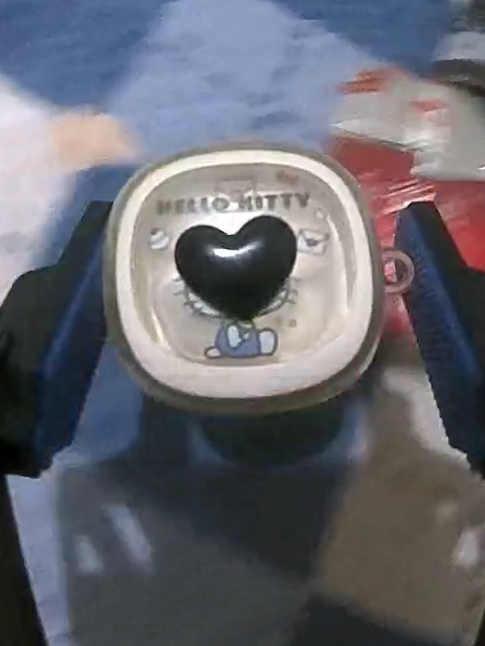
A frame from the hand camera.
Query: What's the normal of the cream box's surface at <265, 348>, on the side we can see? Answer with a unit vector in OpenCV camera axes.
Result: (0.06, -0.23, -0.97)
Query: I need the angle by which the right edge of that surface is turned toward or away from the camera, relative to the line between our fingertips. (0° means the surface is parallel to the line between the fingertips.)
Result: Away from the camera by 4 degrees
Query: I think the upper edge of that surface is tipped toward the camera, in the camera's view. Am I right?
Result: No
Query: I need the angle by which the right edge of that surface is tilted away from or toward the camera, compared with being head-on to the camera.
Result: Away from the camera by 5 degrees
